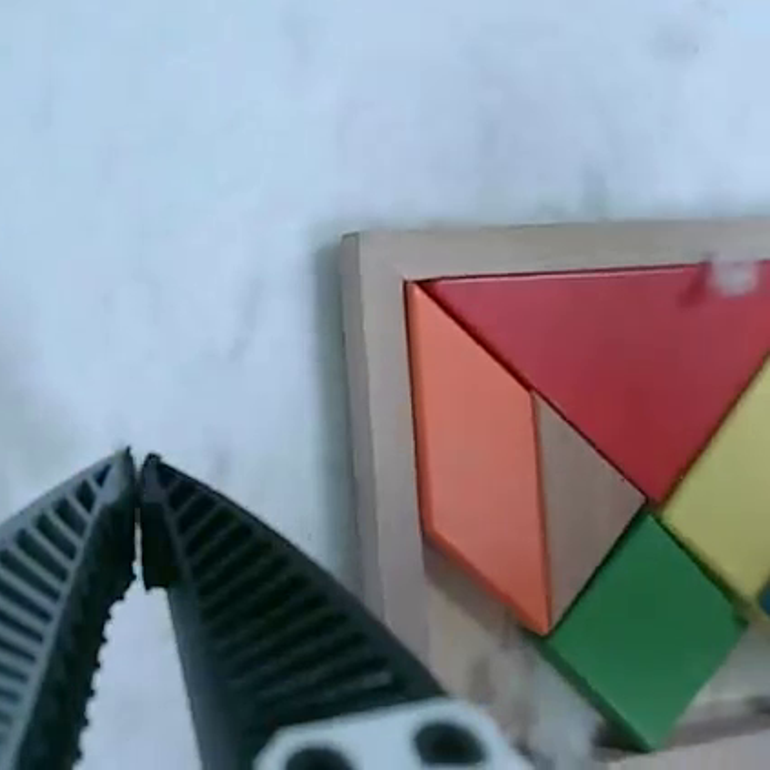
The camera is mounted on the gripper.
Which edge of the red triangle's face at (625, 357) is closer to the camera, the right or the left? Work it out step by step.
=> Normal (right, down, forward): [0.41, 0.02, -0.91]
Result: left
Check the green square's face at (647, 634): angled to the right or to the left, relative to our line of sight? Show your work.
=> Normal (right, down, forward): [0.40, 0.02, -0.92]
Result: right
